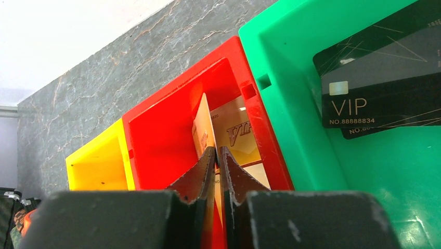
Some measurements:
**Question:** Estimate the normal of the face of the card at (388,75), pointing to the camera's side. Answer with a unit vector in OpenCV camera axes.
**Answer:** [-0.55, -0.02, -0.83]

